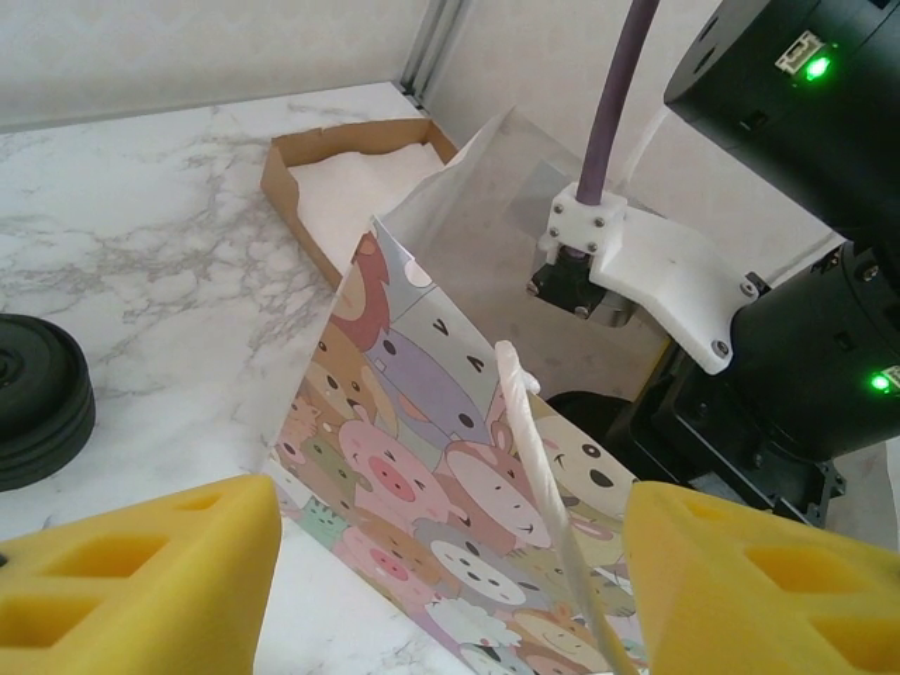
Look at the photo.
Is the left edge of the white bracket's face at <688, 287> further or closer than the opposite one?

closer

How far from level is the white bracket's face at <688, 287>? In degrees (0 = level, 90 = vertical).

2°

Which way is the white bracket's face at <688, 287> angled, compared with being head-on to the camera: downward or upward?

up

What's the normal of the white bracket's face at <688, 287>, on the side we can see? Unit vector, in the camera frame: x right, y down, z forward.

(0.38, -0.54, -0.75)

